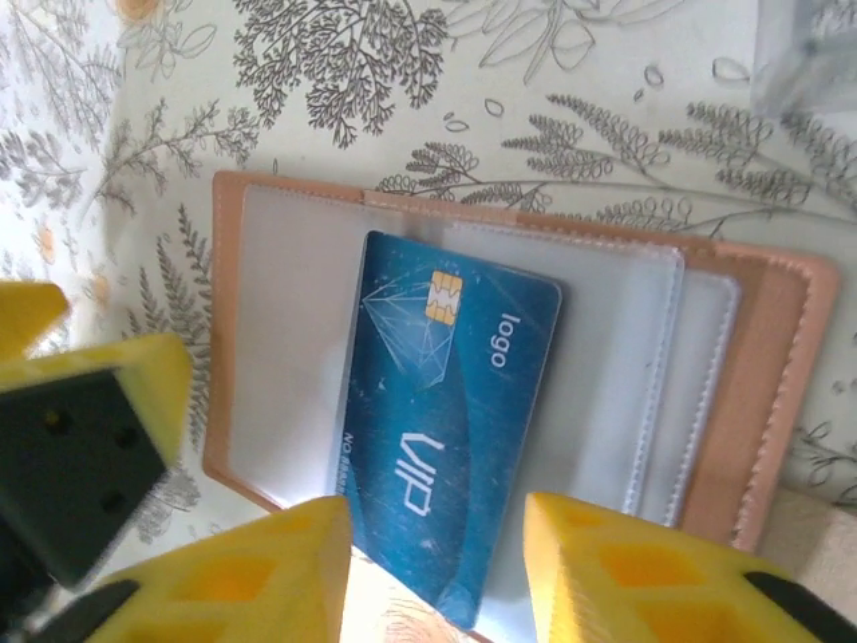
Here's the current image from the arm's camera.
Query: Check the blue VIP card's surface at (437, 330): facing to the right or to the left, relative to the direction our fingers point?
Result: Left.
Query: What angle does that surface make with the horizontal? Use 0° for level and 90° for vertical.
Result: 4 deg.
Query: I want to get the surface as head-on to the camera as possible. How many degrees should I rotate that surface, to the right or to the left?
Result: Turn it 32 deg right.
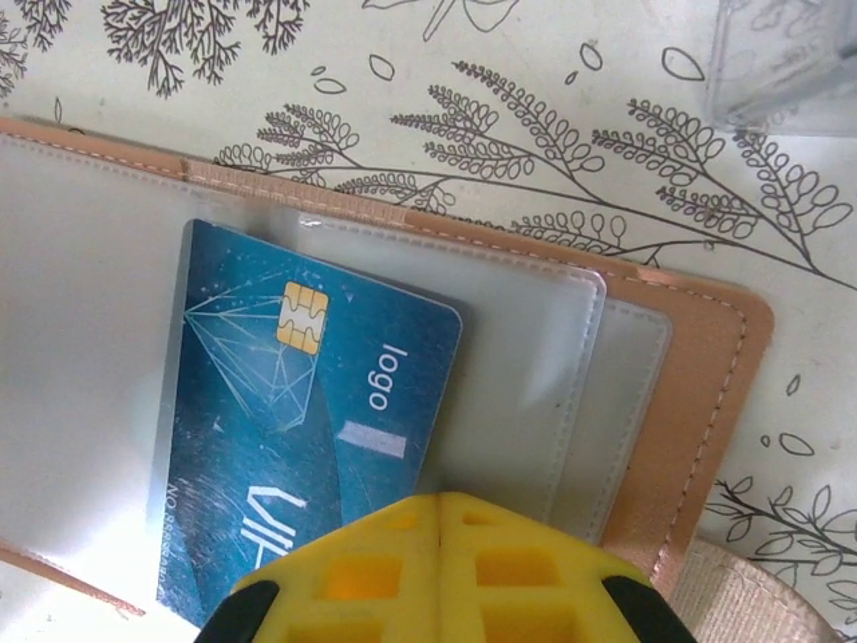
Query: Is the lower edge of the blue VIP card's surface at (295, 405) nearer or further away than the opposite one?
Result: Further away.
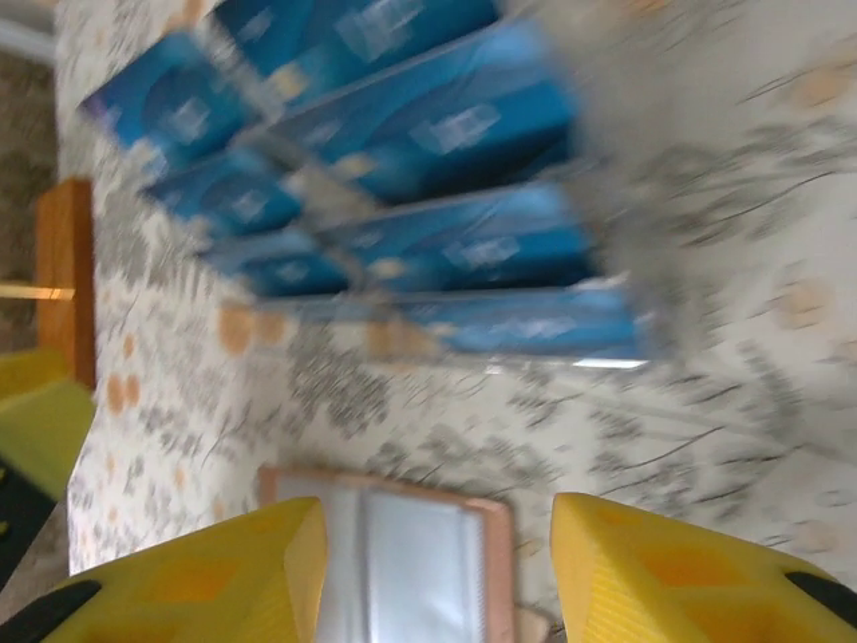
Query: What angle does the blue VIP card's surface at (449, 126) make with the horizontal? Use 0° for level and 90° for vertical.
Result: 67 deg.
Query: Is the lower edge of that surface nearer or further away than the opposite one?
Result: Further away.
